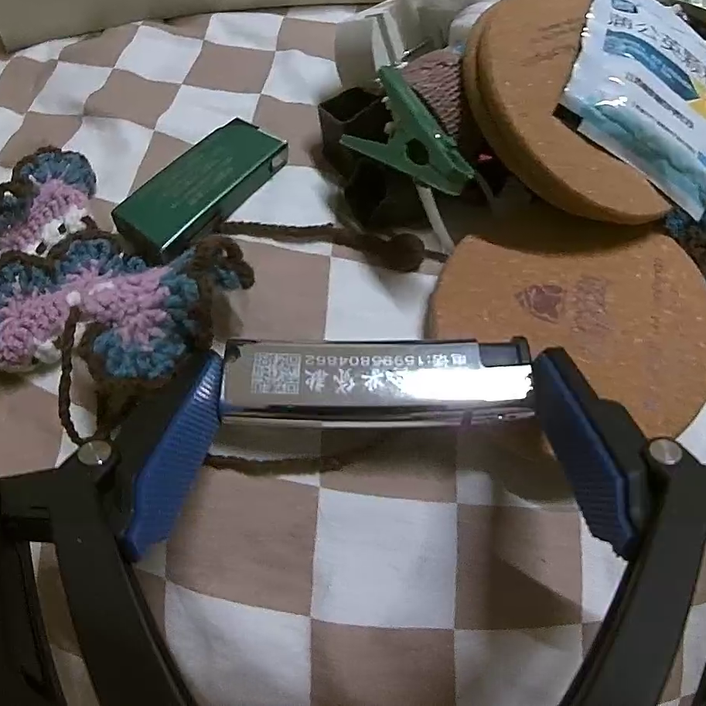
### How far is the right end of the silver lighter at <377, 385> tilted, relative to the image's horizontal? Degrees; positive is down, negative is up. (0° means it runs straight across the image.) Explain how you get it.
Ends: right <532, 379>; left <223, 379>
Result: 0

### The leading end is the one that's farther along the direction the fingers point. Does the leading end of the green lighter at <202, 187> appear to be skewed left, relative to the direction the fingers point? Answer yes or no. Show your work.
Ends: right <278, 130>; left <130, 246>
Axis, left to right (right, down, forward): [0.54, -0.73, 0.42]
Fingers: [0.03, -0.50, 0.87]
Result: No.

